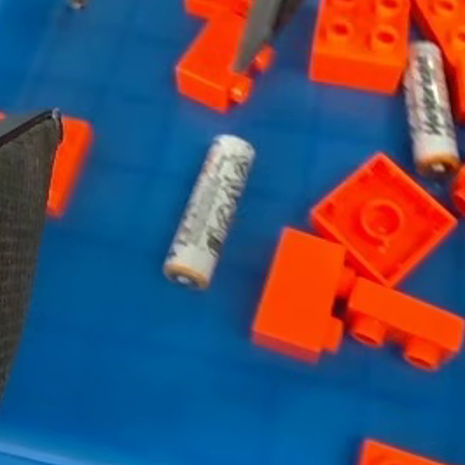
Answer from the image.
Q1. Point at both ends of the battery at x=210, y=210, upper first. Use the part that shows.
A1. x=239, y=138 and x=181, y=284

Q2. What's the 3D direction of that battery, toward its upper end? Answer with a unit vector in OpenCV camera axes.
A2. (0.32, -0.86, 0.39)

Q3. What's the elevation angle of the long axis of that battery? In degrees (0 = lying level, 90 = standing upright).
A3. 4 degrees.

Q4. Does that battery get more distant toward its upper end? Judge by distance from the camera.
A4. Yep.

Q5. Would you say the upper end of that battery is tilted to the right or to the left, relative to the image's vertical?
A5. Right.

